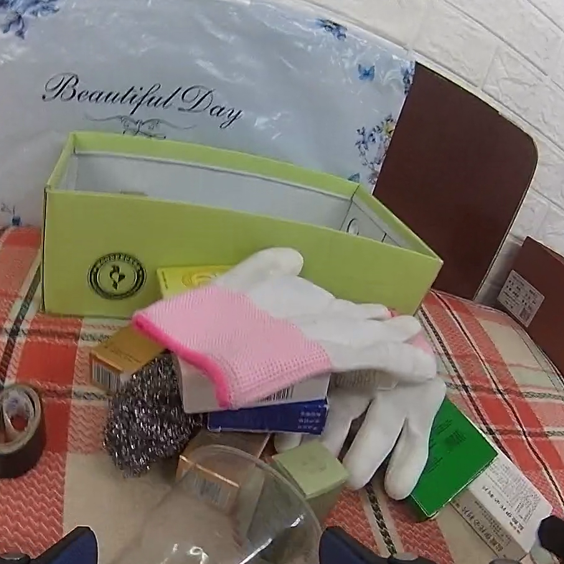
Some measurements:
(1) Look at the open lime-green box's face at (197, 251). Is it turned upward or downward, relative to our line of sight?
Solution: Downward.
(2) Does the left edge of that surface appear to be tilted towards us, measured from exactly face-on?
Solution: Yep.
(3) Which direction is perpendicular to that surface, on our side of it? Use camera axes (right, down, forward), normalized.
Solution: x=0.26, y=0.53, z=-0.80
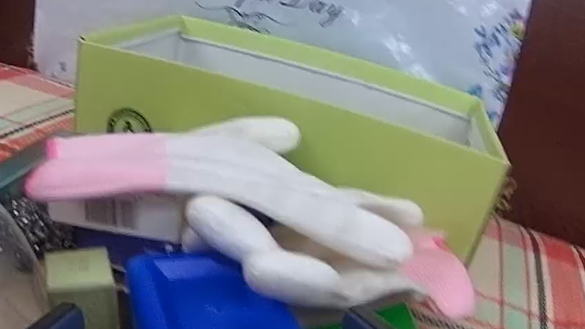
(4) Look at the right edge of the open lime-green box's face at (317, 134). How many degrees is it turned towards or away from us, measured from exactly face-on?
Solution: Towards us by 13°.
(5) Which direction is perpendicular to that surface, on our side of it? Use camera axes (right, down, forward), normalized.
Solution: x=-0.25, y=0.36, z=-0.90
